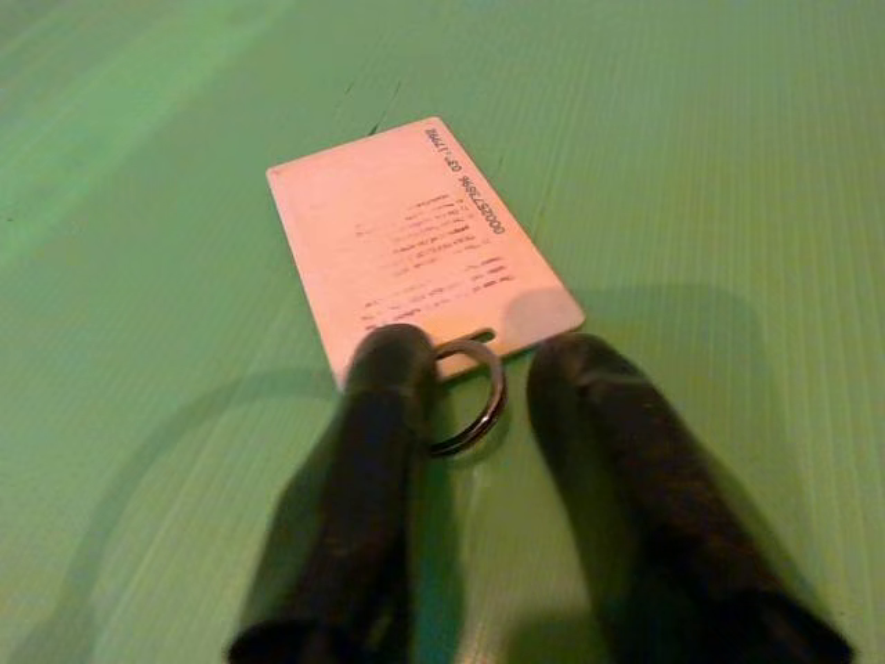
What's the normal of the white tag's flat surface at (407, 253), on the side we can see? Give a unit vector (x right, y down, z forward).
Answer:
x=-0.13, y=-0.57, z=-0.81
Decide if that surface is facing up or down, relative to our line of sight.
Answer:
Up.
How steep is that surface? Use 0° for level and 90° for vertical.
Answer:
3 deg.
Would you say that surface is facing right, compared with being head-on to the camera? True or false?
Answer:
False.
